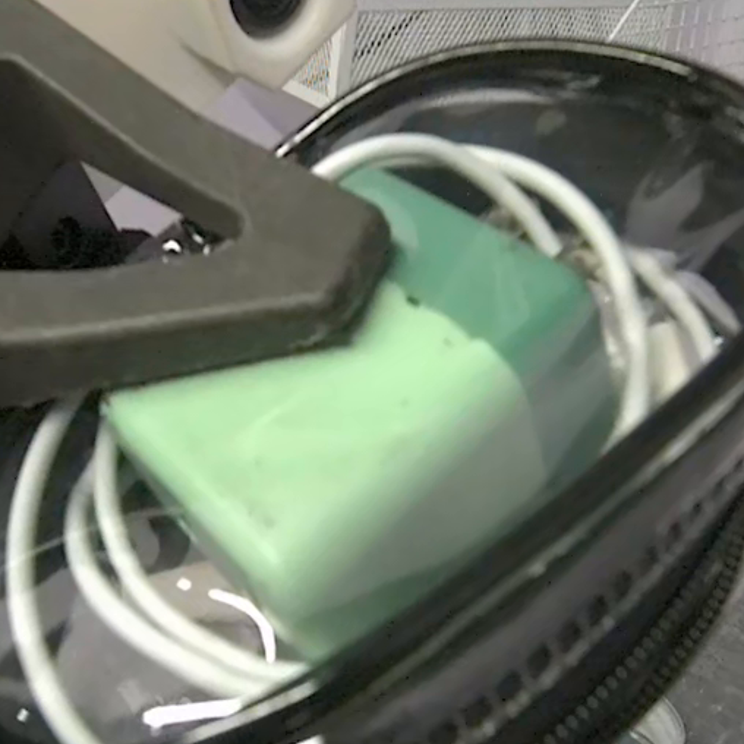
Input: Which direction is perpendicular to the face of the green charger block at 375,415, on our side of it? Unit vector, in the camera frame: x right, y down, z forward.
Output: (-0.22, -0.66, -0.72)
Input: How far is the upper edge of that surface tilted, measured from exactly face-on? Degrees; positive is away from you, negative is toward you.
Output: 40
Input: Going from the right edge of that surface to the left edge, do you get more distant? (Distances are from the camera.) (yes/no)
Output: yes
